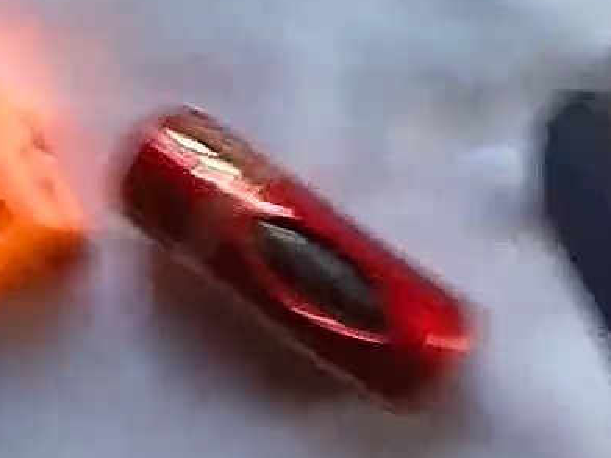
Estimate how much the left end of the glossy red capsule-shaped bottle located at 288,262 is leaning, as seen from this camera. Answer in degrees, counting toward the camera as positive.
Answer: -9
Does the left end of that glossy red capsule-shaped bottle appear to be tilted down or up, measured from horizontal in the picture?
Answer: Up
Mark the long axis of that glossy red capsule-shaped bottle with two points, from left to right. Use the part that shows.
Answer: 132,140 and 449,376
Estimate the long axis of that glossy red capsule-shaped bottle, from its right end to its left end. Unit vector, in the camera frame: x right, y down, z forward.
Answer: [-0.79, -0.60, 0.15]
